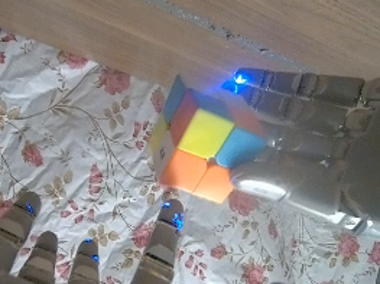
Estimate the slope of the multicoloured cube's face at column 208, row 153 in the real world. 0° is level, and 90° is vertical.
59°
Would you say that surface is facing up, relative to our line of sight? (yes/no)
No
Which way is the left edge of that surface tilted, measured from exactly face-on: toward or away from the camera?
Toward
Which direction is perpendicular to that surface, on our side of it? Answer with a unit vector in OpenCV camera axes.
x=0.22, y=0.44, z=-0.87
